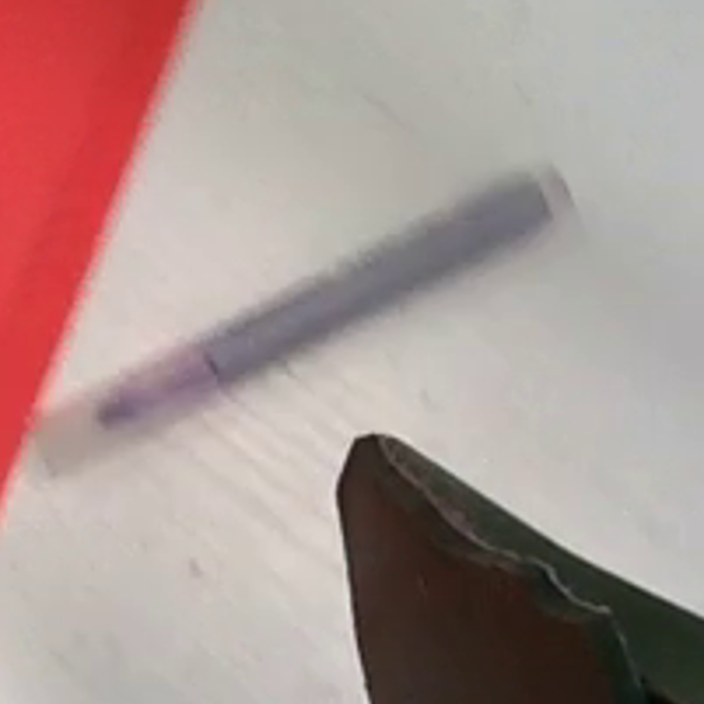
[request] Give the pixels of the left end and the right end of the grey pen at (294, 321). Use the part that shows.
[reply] (39, 452) and (563, 183)
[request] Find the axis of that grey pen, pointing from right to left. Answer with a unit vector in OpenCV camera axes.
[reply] [-0.88, 0.46, -0.16]
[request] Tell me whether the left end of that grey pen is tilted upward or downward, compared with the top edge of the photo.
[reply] down
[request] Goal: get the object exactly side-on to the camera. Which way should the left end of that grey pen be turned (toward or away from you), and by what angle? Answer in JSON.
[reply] {"turn": "away", "degrees": 8}
